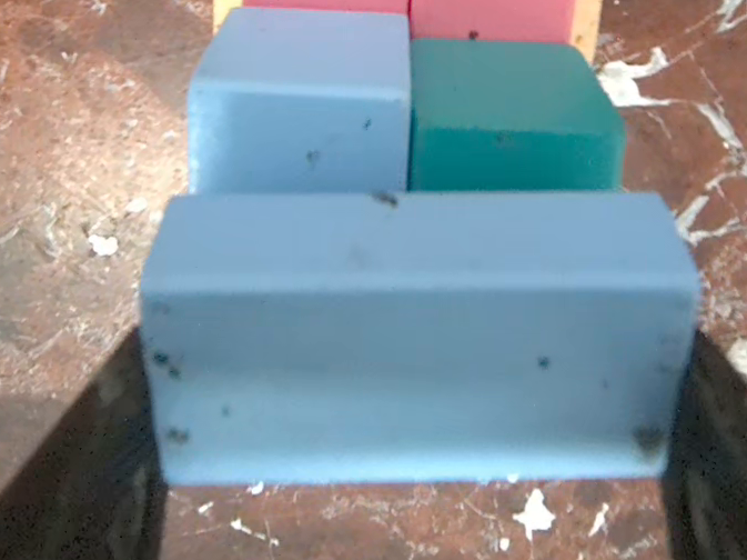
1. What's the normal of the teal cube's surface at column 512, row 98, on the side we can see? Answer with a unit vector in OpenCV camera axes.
[0.05, -0.75, -0.66]
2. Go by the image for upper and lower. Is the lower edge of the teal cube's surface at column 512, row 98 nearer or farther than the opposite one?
Nearer
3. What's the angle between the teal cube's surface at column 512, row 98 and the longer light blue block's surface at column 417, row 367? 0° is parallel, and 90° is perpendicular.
88°
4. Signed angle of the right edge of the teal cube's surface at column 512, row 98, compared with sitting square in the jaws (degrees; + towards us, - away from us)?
-4
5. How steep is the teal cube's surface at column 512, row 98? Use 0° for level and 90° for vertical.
86°
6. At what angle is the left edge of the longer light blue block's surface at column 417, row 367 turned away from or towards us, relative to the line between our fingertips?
Towards us by 1°
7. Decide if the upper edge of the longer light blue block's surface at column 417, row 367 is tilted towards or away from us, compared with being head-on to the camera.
Towards us
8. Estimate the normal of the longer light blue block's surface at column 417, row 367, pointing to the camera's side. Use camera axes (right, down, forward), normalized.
[-0.02, 0.64, -0.77]
